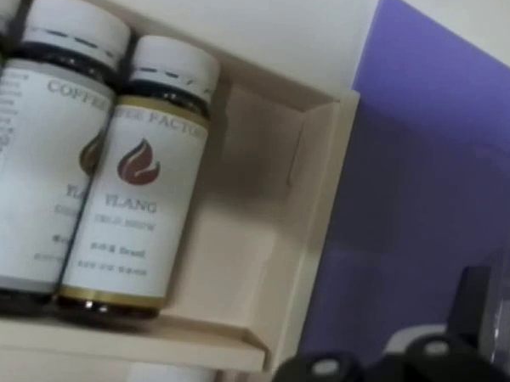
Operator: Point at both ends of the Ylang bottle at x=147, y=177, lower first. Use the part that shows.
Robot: x=112, y=317 and x=181, y=40
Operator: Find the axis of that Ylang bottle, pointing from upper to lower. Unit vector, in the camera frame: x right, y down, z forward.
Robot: (-0.20, 0.97, -0.15)
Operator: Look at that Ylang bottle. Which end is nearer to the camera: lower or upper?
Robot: Lower
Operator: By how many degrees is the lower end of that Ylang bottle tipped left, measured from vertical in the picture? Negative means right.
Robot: 14
